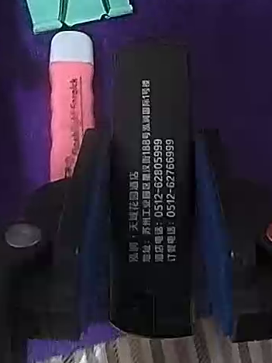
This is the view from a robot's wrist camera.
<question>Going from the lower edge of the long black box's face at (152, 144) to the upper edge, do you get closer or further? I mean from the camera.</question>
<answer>Further</answer>
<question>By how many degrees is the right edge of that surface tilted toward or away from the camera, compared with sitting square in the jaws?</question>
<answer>Away by 4 deg</answer>
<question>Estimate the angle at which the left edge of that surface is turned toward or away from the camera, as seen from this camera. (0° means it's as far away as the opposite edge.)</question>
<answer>Toward by 5 deg</answer>
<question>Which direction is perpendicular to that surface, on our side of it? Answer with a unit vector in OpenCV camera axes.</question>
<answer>[0.05, -0.23, -0.97]</answer>
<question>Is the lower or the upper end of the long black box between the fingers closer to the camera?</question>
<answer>Lower</answer>
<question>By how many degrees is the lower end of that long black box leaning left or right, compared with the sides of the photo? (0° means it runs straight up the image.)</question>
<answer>Right by 2 deg</answer>
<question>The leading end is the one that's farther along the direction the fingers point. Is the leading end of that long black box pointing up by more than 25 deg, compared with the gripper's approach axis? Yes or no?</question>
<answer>Yes</answer>
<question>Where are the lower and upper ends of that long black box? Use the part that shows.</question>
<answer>(159, 338) and (146, 40)</answer>
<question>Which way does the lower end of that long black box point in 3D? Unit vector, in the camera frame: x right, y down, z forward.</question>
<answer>[0.03, 0.98, -0.20]</answer>
